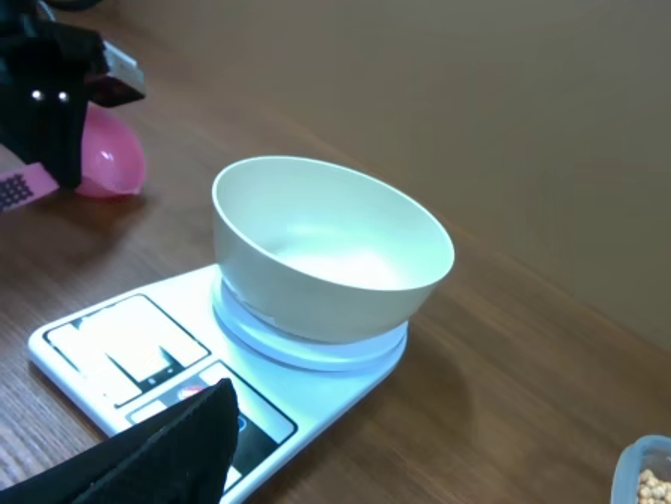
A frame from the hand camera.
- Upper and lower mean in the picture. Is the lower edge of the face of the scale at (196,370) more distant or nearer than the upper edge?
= nearer
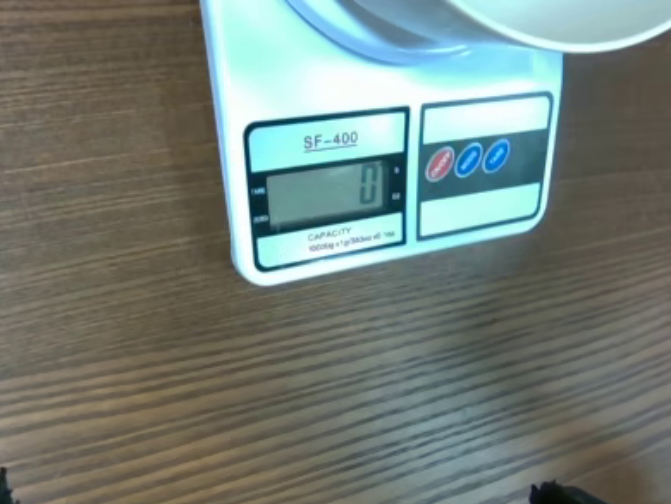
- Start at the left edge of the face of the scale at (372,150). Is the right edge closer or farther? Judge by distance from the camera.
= farther
